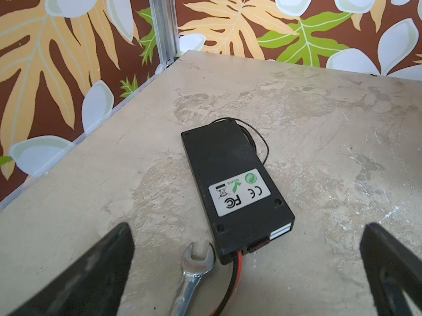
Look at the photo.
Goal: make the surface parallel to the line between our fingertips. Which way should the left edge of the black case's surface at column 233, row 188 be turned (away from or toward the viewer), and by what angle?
Turn it 2° away from the viewer
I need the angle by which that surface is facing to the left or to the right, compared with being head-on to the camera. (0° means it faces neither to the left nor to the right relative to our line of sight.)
0°
